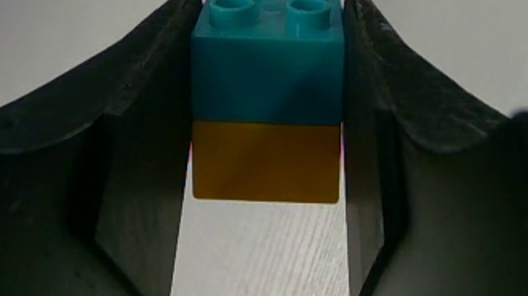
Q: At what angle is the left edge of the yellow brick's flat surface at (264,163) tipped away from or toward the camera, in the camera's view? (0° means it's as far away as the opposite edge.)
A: 7 degrees away
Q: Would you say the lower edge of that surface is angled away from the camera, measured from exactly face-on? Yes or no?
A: Yes
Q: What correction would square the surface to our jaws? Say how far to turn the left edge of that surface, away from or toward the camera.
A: Turn it 3 degrees toward the camera
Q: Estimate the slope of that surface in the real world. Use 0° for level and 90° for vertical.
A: 43 degrees
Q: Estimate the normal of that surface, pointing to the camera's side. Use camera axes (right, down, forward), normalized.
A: [-0.10, 0.55, -0.83]
